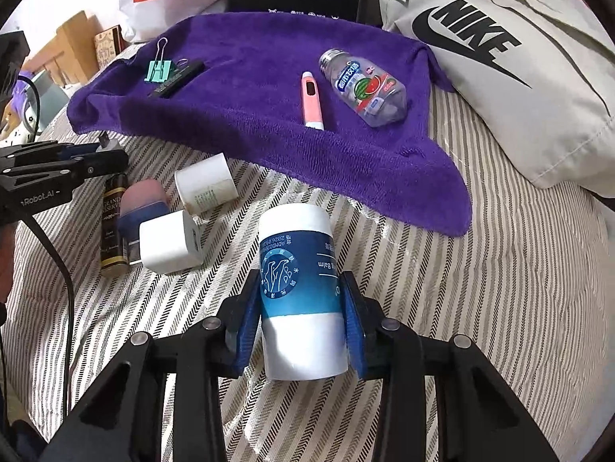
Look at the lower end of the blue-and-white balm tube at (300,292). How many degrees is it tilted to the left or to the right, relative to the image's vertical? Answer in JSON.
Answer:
{"direction": "right", "degrees": 2}
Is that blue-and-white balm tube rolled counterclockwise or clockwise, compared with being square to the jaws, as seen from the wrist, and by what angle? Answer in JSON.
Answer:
{"direction": "CCW", "degrees": 3}
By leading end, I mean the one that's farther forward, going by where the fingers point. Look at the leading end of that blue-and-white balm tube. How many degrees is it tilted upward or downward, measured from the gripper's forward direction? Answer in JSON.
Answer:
{"direction": "up", "degrees": 48}
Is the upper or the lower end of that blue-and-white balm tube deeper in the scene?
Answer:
upper
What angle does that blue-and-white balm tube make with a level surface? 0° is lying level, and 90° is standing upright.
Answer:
0°
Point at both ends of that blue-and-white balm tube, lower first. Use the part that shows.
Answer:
(304,380) and (297,203)
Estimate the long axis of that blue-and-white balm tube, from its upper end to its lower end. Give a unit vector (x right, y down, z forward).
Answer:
(0.05, 0.91, -0.40)
